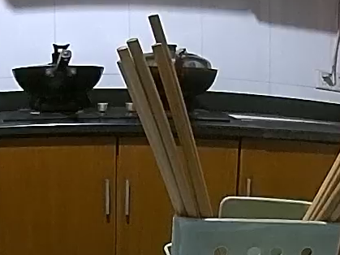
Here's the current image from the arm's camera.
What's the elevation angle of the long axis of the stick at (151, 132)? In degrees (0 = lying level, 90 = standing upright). 63°
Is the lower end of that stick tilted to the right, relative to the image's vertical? yep
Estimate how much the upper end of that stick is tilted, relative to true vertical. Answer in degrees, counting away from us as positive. -19
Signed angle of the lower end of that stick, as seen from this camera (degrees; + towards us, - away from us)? -22
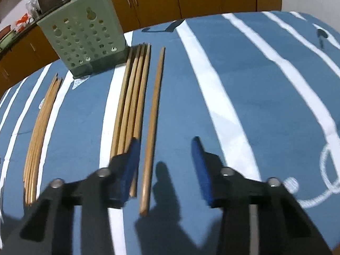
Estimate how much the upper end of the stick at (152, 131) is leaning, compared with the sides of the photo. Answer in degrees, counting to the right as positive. 7
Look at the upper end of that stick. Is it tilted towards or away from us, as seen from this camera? away from us
